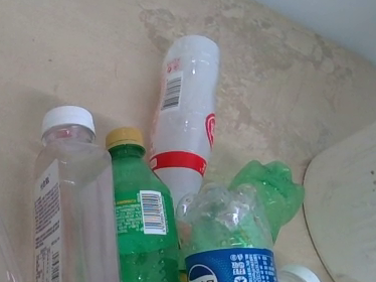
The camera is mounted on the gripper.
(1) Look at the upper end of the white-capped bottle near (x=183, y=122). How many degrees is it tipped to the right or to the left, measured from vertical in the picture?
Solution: 6° right
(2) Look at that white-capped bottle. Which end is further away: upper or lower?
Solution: upper
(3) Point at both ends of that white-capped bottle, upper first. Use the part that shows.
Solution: (x=192, y=35) and (x=174, y=204)
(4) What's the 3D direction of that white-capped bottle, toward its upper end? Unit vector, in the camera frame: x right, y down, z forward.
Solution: x=0.08, y=-0.88, z=0.46
